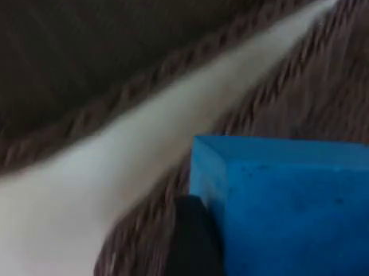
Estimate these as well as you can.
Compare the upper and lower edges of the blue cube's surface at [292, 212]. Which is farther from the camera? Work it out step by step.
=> Normal (right, down, forward): [0.24, 0.17, -0.96]
Result: lower
